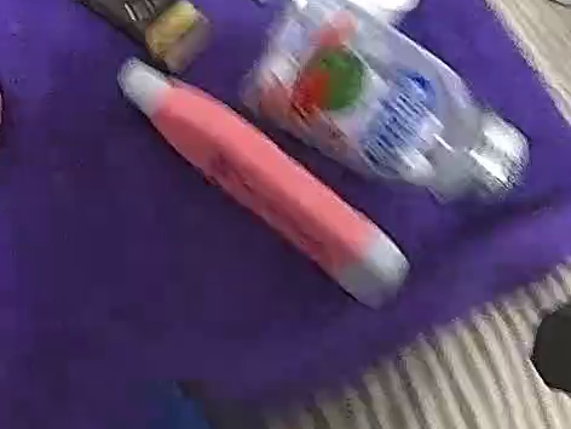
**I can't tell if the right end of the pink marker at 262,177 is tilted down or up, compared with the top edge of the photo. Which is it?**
Down.

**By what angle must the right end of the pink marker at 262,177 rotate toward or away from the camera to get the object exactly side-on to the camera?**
Turn it toward the camera by 1 deg.

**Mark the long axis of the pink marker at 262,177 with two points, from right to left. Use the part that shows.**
398,289 and 121,71

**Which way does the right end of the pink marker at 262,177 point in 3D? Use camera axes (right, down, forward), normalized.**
[0.79, 0.61, 0.06]

